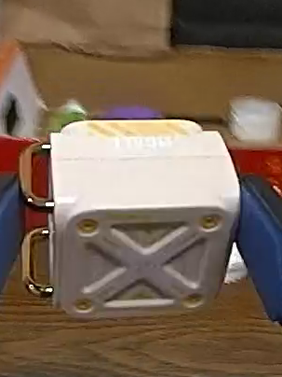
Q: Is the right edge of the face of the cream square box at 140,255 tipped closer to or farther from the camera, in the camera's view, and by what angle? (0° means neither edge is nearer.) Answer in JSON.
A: {"direction": "farther", "degrees": 8}
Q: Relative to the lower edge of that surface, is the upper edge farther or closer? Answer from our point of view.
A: closer
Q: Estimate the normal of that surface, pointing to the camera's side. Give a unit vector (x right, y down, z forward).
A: [0.10, 0.60, -0.79]
